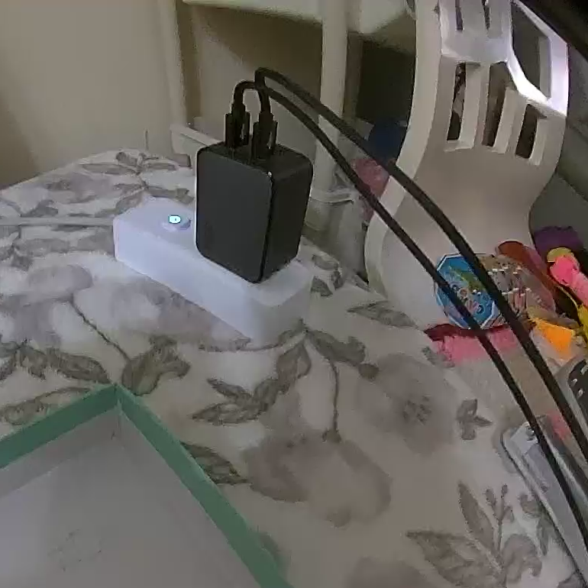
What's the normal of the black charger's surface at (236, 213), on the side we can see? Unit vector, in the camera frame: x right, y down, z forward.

(-0.48, 0.47, -0.74)

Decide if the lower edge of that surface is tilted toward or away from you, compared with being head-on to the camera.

away from me

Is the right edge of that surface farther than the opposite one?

no

